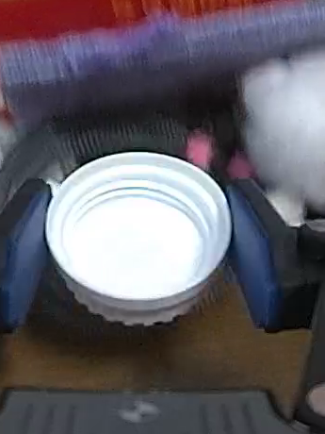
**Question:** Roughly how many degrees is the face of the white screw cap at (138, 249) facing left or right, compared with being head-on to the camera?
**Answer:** 2 degrees left

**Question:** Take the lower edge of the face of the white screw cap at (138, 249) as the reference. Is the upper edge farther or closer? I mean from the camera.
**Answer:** farther

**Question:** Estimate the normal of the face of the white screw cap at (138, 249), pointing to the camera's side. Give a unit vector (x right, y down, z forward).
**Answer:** (0.00, -0.53, -0.85)

